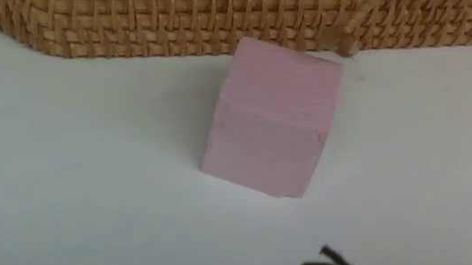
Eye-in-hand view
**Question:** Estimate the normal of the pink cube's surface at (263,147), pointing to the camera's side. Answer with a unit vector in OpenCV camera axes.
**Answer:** [-0.20, 0.67, -0.72]

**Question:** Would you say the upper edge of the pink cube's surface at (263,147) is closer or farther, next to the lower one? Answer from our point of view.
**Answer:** closer

